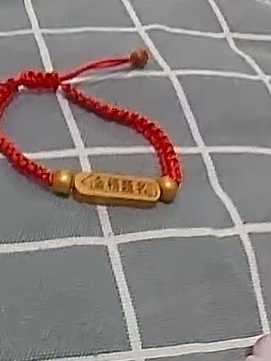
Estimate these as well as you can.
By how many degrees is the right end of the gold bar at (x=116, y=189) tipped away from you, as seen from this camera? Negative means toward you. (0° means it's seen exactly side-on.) 17
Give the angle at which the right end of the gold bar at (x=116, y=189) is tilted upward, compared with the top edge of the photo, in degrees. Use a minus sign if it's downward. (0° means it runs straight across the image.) -5
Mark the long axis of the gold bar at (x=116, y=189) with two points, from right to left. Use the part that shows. (x=159, y=193) and (x=73, y=186)
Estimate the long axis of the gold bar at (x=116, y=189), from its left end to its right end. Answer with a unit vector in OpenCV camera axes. x=0.94, y=0.07, z=0.33
